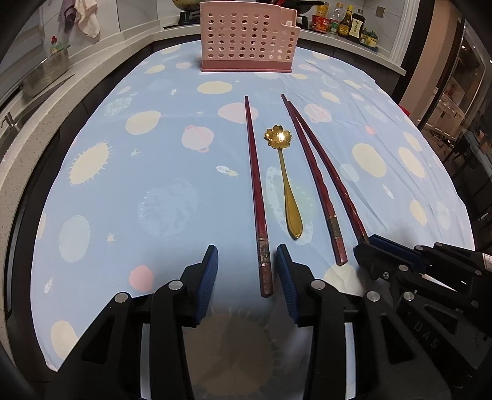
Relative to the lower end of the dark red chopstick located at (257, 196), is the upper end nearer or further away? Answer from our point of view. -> further away
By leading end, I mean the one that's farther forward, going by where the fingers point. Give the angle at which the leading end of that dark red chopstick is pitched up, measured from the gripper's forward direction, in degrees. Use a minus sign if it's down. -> 43
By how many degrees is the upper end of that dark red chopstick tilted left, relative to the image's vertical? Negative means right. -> 6
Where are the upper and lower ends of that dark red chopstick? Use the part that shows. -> (246, 96) and (267, 297)
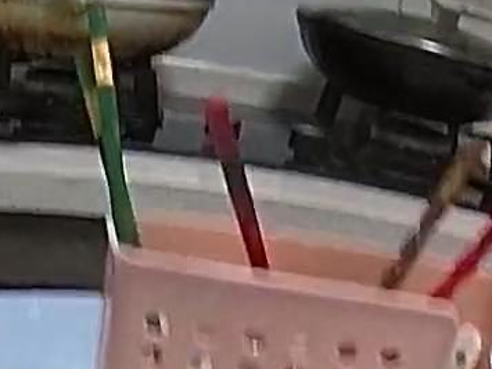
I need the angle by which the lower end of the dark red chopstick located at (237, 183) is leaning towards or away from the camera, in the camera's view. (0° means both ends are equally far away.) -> 26 deg away from the camera
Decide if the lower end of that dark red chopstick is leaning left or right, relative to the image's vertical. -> right
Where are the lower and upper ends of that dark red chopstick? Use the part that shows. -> (260, 270) and (211, 97)
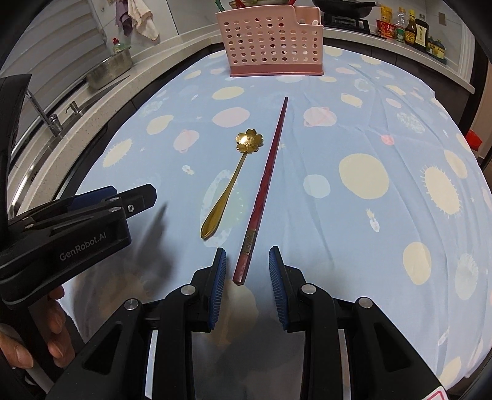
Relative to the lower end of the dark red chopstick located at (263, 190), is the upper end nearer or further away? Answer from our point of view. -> further away
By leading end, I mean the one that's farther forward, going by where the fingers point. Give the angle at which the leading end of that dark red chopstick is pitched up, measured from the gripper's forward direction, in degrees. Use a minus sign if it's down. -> 46
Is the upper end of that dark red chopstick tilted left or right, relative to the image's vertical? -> right
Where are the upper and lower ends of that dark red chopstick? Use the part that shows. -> (287, 97) and (237, 284)
